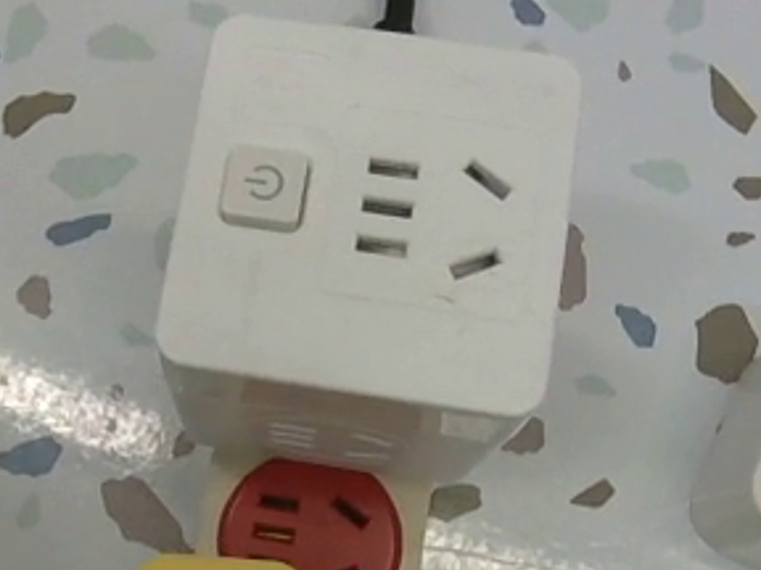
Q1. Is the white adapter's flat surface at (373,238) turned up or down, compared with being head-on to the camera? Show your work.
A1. Normal (right, down, forward): [0.09, -0.35, -0.93]
Result: up

